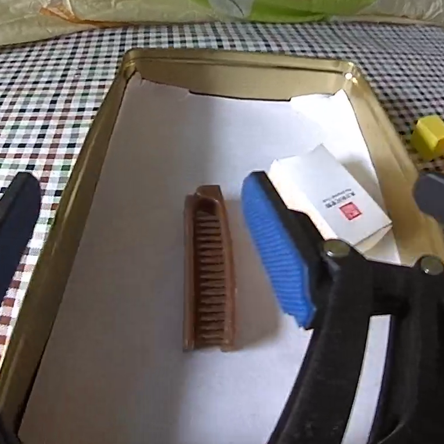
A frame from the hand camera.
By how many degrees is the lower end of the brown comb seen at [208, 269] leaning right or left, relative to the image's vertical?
right by 3 deg
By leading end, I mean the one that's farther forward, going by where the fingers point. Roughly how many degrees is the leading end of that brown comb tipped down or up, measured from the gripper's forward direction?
up by 18 deg
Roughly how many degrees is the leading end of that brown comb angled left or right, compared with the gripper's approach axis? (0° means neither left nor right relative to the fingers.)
right by 4 deg
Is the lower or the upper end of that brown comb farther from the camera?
the upper end
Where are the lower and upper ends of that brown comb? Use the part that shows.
[212, 351] and [203, 185]
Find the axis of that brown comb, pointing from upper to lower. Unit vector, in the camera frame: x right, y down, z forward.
x=0.10, y=0.82, z=-0.56
